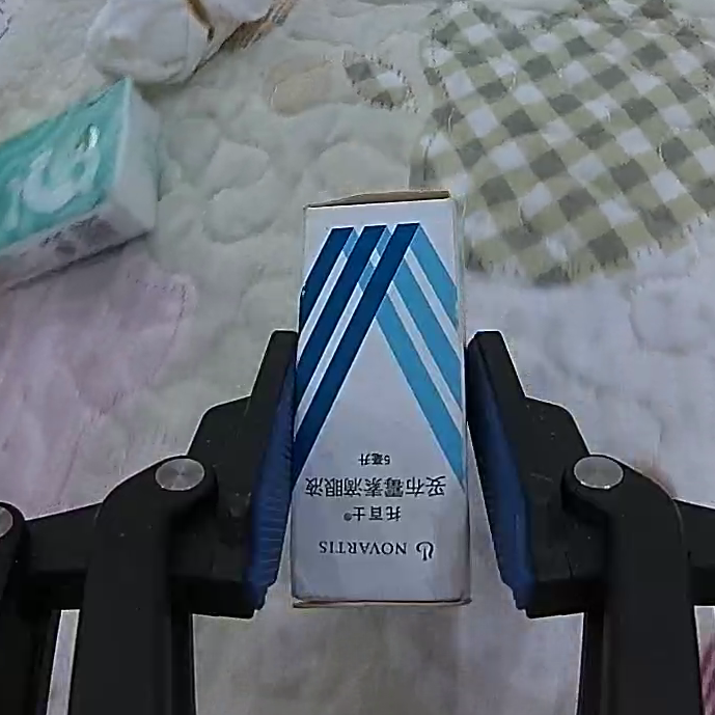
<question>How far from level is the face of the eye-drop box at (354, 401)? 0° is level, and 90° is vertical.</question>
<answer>7 degrees</answer>
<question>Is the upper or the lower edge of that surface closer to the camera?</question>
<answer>The lower edge</answer>
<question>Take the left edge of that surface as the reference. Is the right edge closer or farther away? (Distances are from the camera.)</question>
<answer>Closer</answer>
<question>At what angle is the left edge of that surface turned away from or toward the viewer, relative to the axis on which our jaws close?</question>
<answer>Away from the viewer by 14 degrees</answer>
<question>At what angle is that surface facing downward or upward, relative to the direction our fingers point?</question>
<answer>Upward by 42 degrees</answer>
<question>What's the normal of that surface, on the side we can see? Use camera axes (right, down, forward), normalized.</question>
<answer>(-0.26, -0.21, -0.94)</answer>
